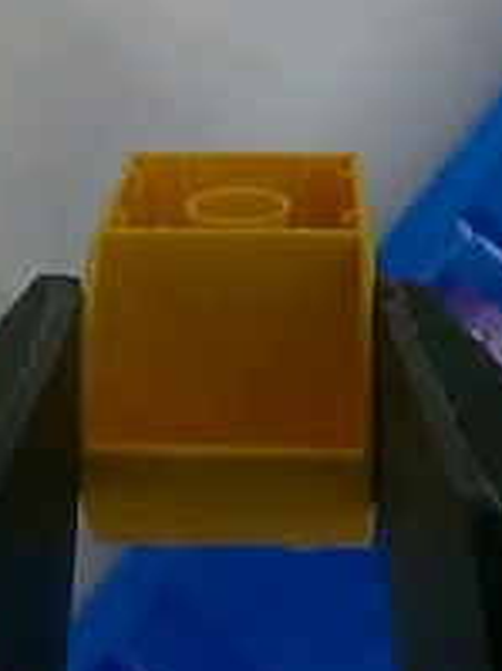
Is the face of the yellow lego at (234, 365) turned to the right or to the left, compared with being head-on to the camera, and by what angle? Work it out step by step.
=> Normal (right, down, forward): [-0.06, -0.23, -0.97]
Result: left by 4°
